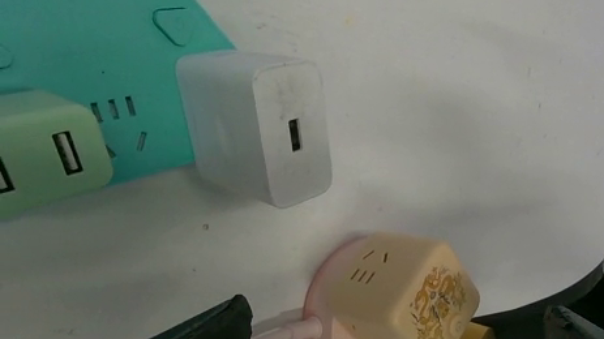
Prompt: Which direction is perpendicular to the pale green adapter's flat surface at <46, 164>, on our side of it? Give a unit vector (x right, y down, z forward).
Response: (0.66, 0.17, -0.73)

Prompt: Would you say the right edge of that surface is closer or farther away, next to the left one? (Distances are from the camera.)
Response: farther away

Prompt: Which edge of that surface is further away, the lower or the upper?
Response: lower

